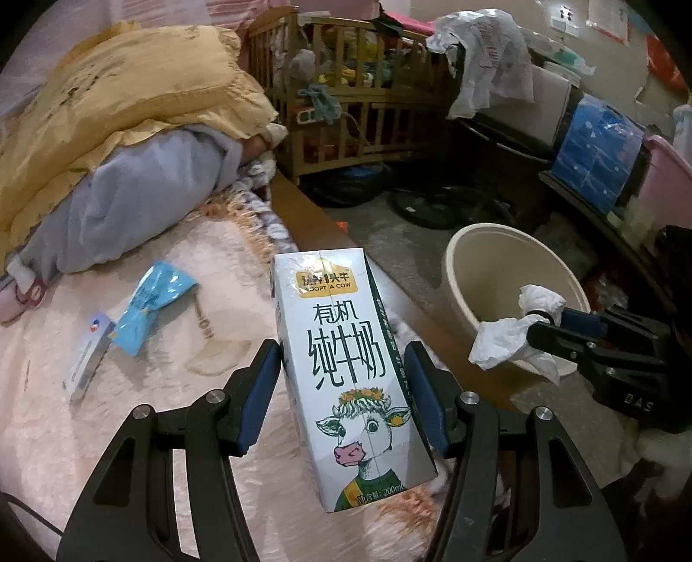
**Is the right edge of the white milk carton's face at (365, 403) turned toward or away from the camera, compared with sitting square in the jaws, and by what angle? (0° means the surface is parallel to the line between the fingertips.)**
Away by 8 degrees.

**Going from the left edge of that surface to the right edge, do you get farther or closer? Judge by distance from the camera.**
Farther.

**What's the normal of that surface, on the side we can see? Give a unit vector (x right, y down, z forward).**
[0.16, -0.52, -0.84]

